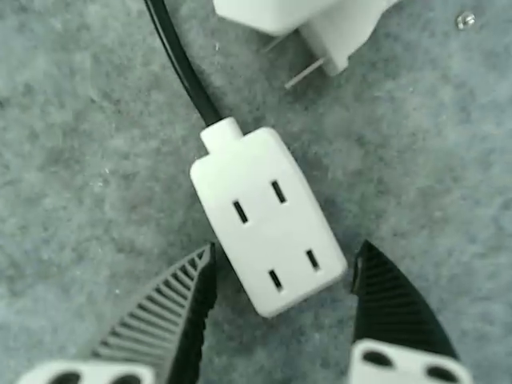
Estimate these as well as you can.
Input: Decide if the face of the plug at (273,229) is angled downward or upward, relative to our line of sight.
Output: downward
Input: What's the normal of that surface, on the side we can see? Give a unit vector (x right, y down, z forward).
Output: (0.09, 0.08, -0.99)
